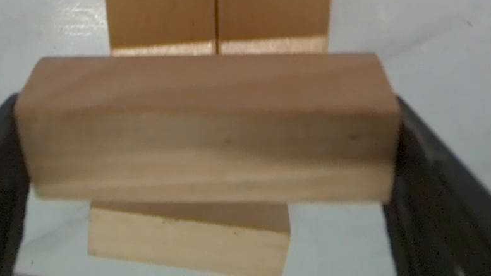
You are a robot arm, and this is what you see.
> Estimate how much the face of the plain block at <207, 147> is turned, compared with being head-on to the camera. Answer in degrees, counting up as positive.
-49
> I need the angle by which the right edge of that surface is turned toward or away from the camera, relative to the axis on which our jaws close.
4° toward
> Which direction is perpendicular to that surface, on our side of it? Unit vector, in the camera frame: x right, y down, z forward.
x=0.01, y=0.74, z=-0.67
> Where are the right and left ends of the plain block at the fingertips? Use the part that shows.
<403, 131> and <10, 137>
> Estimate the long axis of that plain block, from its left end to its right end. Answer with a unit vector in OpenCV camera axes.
x=1.00, y=-0.04, z=-0.03
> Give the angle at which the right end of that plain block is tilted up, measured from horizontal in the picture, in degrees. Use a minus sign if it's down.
1
